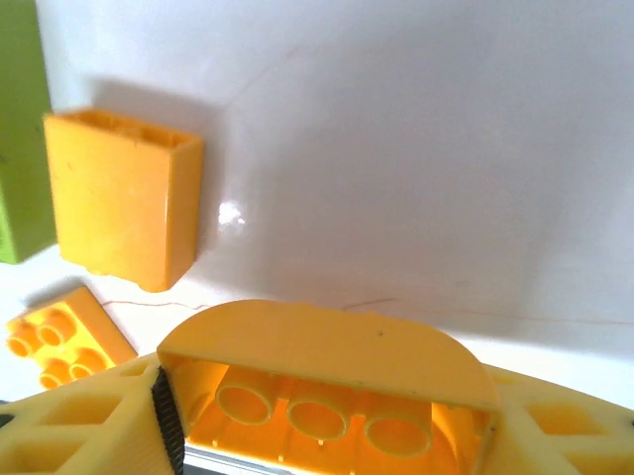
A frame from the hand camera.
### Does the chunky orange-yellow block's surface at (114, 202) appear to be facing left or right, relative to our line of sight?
Left.

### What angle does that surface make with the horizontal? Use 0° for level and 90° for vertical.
1°.

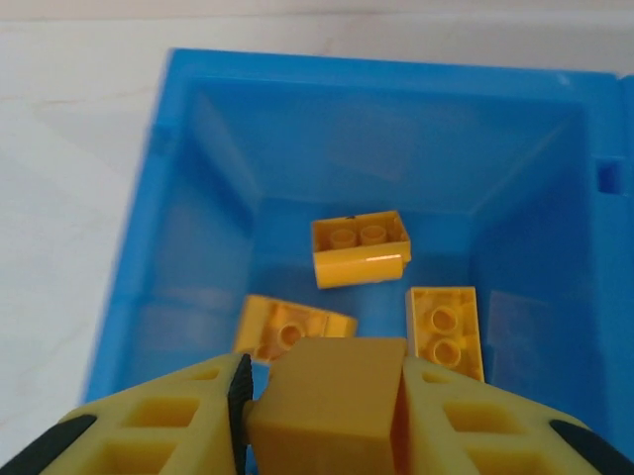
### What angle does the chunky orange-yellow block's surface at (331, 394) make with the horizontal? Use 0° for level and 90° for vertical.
52°.

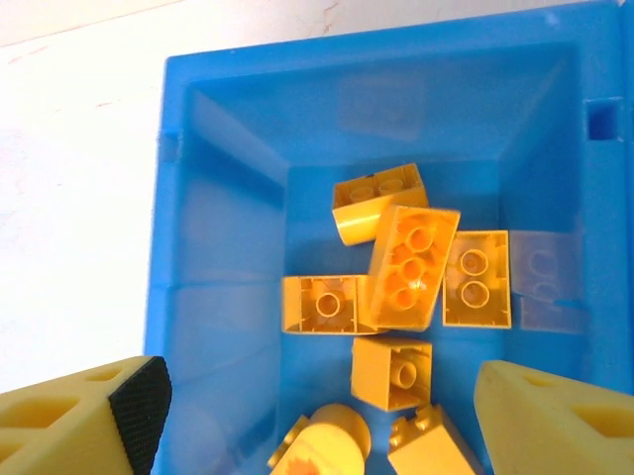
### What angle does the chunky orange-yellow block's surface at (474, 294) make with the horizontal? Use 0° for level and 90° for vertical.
7°.

